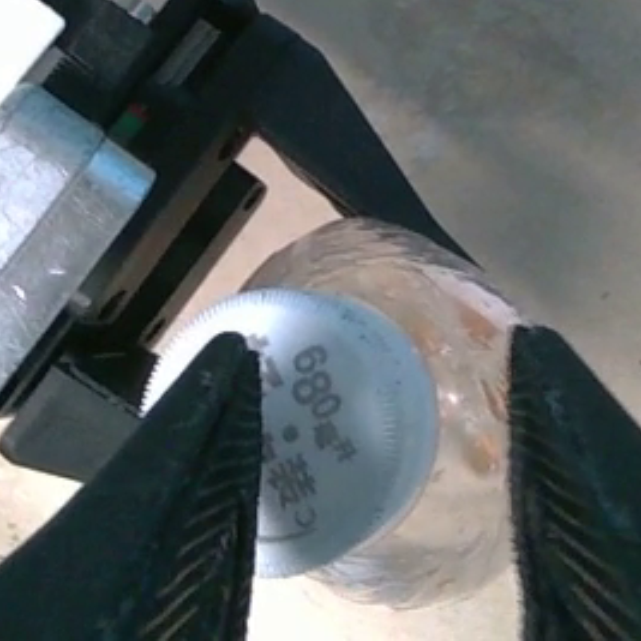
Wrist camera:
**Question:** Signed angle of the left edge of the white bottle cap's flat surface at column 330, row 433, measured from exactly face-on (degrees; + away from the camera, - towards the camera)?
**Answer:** 5

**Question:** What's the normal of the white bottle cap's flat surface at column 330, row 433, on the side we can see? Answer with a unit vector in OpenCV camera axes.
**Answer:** [-0.09, -0.05, -0.99]

